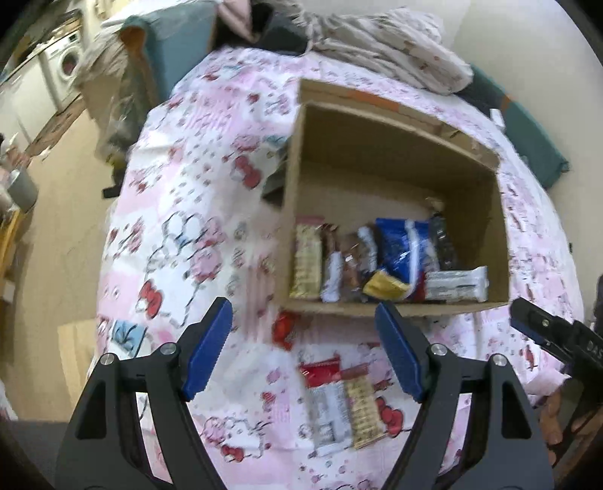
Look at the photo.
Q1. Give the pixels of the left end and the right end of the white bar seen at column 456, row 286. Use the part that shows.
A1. column 423, row 286 and column 488, row 286

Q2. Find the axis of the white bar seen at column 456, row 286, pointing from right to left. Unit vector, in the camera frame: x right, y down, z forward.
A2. [-0.83, 0.02, 0.56]

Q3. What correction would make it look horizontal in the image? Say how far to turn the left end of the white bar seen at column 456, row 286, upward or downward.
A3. 0 deg

